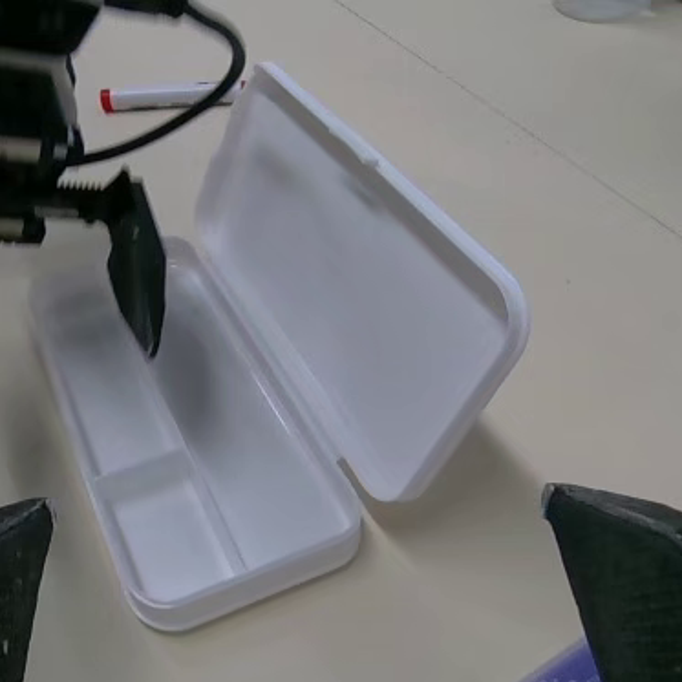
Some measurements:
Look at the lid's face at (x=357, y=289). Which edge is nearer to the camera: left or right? right
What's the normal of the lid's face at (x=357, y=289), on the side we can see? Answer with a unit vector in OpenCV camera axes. [-0.82, 0.03, -0.57]
